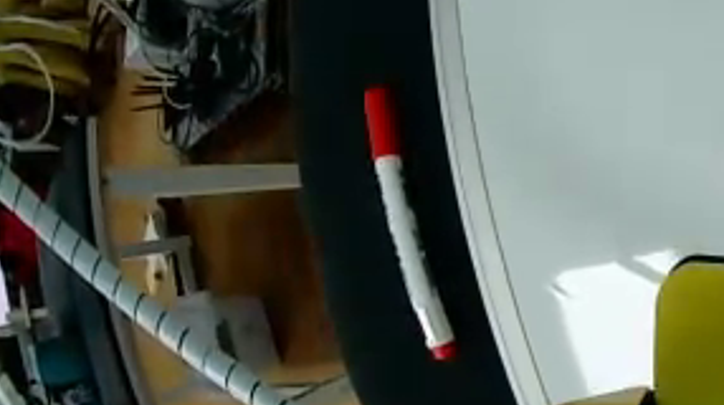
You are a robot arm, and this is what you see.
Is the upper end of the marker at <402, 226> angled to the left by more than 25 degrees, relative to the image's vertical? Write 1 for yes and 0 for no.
0

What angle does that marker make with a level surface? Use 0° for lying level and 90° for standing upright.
1 degree

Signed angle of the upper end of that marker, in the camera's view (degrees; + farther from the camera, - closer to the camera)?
6

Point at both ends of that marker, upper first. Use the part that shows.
<374, 87> and <446, 360>

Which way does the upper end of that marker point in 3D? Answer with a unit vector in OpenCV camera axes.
x=-0.23, y=-0.96, z=0.16

